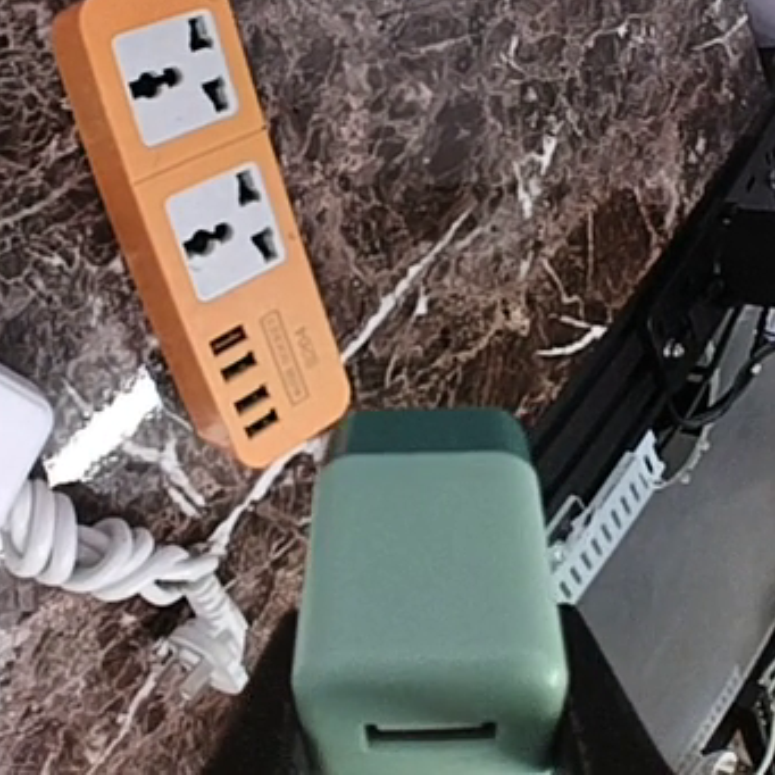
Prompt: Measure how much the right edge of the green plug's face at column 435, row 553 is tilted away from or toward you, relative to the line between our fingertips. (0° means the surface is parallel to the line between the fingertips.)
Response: Away by 2°.

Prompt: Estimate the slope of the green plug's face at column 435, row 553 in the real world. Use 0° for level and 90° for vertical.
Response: 77°.

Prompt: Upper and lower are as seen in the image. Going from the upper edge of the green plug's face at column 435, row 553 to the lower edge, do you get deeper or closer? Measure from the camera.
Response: Closer.

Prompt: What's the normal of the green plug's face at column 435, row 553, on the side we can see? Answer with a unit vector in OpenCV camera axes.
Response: (-0.02, -0.83, -0.56)

